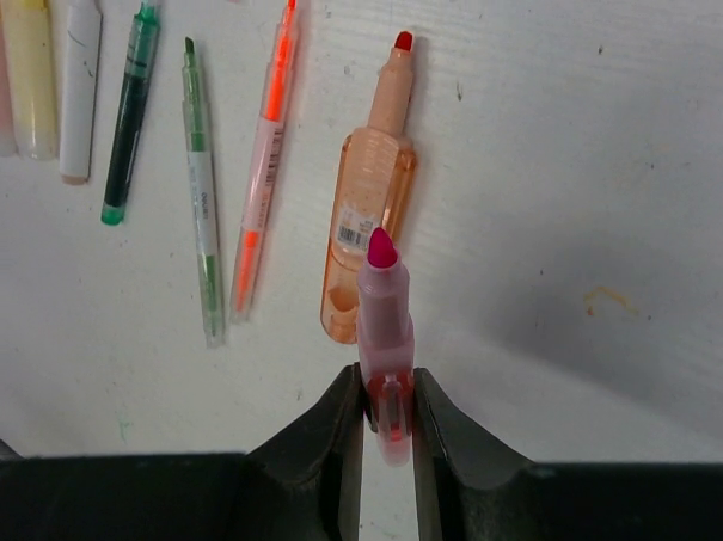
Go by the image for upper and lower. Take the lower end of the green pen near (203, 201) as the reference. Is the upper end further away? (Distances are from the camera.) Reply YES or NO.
NO
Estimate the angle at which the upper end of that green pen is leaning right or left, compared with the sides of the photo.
5° left
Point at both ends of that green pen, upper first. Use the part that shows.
(190, 38) and (215, 346)
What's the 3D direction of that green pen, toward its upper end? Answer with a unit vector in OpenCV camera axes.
[0.05, -0.93, -0.36]
